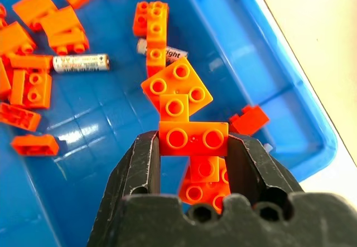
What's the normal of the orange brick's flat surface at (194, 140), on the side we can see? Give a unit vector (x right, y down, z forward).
(0.03, -0.04, -1.00)
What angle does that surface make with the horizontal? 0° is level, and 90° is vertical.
11°.
